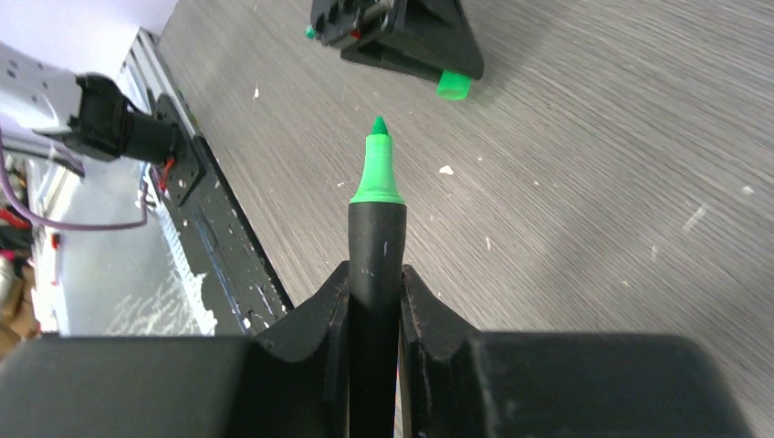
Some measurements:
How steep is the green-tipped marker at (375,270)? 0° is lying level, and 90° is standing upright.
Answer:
5°
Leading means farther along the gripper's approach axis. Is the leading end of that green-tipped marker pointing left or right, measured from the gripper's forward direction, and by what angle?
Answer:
Right by 2°
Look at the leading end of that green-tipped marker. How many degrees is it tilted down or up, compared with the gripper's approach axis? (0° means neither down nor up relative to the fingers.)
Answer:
Up by 36°
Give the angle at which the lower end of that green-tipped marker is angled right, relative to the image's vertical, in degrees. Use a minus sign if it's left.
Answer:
-2
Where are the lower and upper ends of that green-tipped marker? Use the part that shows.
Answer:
(371,437) and (380,117)
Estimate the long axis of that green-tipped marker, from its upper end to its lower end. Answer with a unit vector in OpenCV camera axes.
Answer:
x=-0.02, y=1.00, z=-0.08
